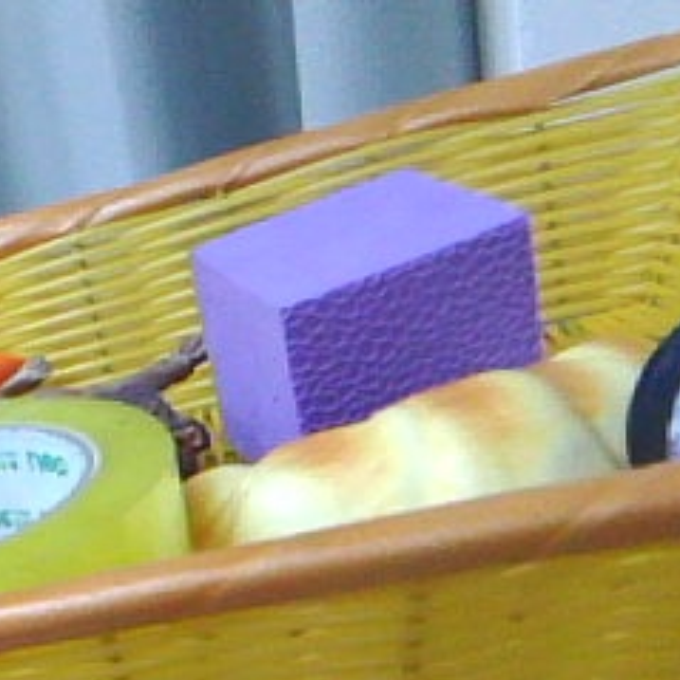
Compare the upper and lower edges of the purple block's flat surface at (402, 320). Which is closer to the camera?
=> The upper edge.
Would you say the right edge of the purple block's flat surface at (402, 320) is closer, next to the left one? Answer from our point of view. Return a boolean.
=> False
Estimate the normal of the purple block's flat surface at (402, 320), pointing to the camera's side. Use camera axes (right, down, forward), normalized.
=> (0.42, 0.28, -0.86)
